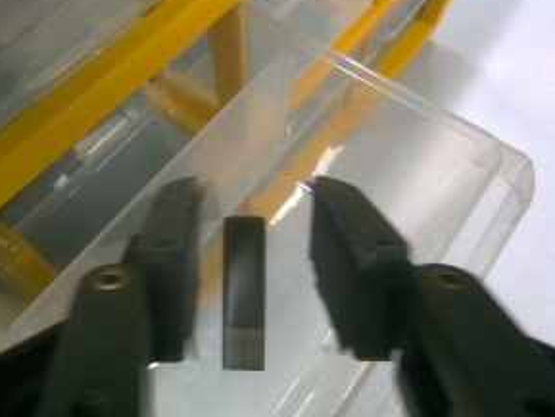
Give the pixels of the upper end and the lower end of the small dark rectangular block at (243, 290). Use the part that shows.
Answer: (243, 216) and (244, 370)
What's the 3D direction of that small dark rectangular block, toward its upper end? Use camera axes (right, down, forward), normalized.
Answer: (-0.04, -0.94, 0.35)
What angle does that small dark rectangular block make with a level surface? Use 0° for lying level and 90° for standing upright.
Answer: 4 degrees
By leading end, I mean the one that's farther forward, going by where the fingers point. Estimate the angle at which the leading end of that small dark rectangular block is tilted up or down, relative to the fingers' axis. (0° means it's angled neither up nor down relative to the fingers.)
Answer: 49 degrees up
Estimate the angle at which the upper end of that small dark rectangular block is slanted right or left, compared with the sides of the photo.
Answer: 1 degree left
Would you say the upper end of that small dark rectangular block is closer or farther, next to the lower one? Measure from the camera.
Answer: farther
